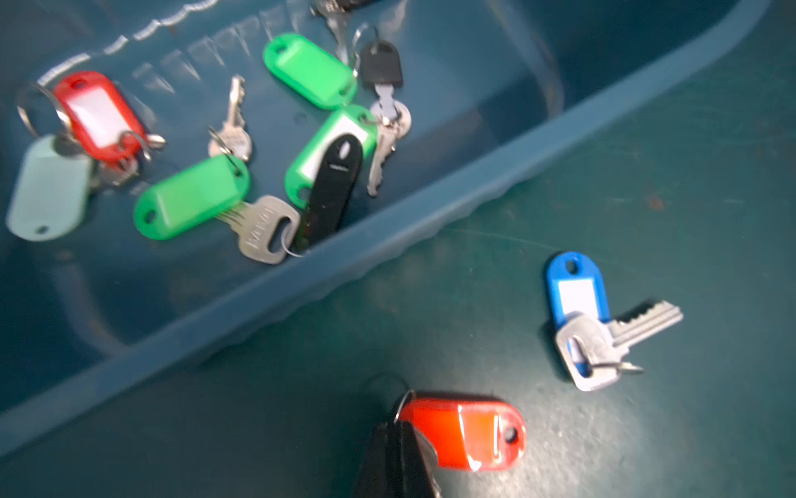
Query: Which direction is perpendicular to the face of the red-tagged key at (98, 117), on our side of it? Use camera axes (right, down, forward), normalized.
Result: (0.09, -0.23, -0.97)
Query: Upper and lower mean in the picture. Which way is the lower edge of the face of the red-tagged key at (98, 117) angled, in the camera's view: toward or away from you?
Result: Toward.
